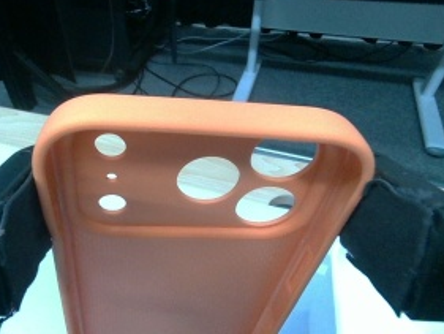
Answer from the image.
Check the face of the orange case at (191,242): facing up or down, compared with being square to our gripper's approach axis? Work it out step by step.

Normal (right, down, forward): (0.16, 0.56, -0.81)
Fingers: (-0.18, -0.37, 0.91)
Result: down

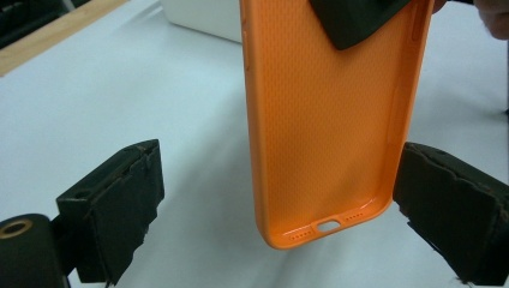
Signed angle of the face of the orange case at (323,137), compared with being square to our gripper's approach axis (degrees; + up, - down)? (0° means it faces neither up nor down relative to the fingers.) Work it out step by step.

Normal (right, down, forward): (0.32, 0.34, -0.89)
Fingers: (0.00, -0.30, 0.95)
Result: -3

